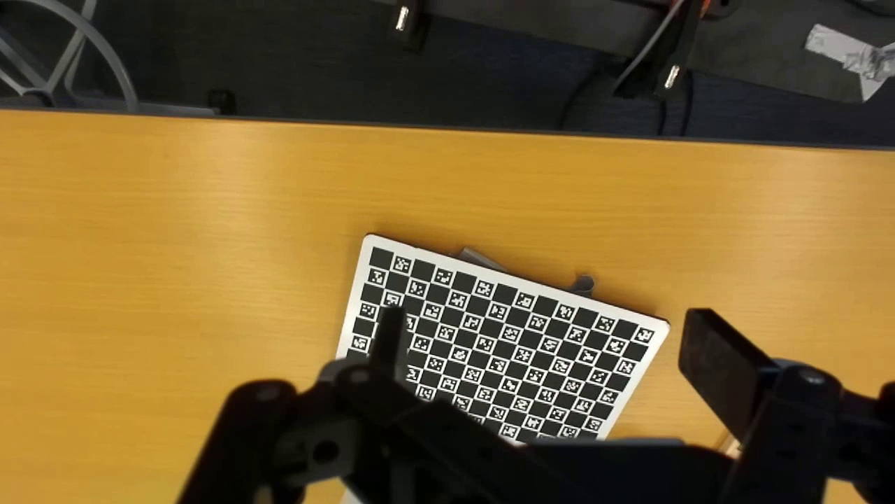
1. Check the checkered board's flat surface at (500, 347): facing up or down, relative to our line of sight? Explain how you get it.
Normal (right, down, forward): (-0.09, 0.43, -0.90)
Result: down
